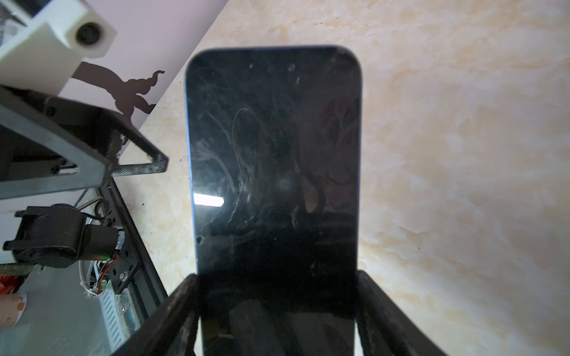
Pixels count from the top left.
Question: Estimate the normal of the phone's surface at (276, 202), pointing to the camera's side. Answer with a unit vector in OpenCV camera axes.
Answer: [0.02, 0.13, -0.99]

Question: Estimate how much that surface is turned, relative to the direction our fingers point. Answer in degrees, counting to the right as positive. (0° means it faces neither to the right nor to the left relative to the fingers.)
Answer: -2

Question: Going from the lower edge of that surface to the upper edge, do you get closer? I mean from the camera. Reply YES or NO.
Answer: YES

